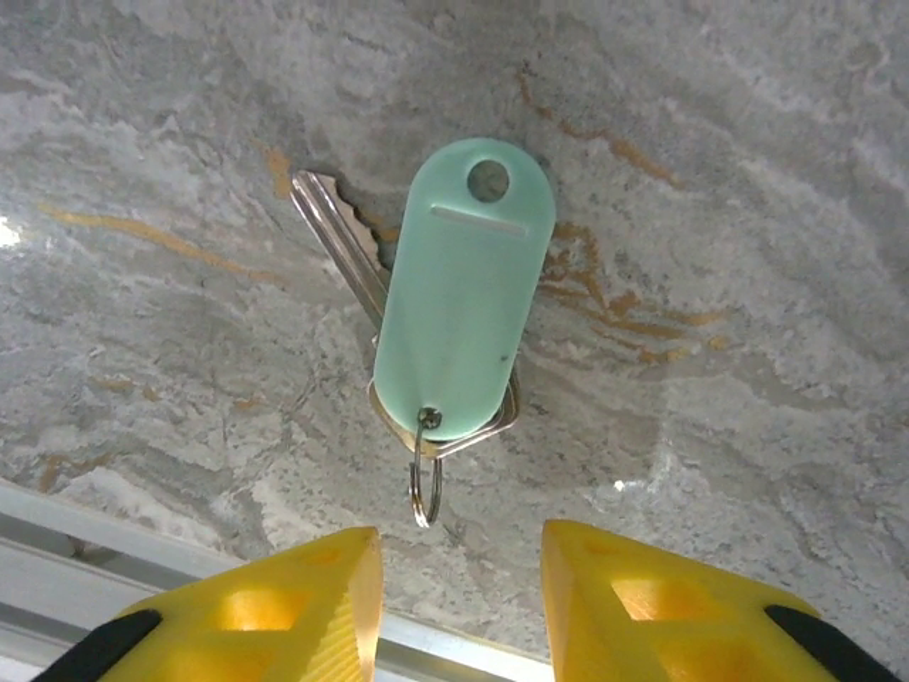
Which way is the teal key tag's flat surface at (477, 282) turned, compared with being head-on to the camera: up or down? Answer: Down.
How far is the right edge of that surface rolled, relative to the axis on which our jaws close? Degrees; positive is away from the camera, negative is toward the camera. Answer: -6
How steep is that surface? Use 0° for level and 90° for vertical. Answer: 1 degree.
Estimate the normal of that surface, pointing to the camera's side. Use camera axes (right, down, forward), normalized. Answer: (-0.11, 0.40, -0.91)
